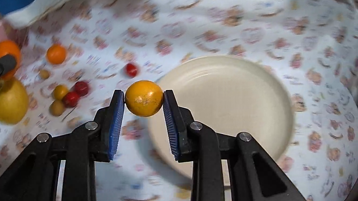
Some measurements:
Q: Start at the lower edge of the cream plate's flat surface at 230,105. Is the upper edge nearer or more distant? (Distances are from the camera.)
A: more distant
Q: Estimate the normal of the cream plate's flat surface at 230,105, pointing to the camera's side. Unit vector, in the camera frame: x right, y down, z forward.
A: (-0.03, -0.56, -0.83)
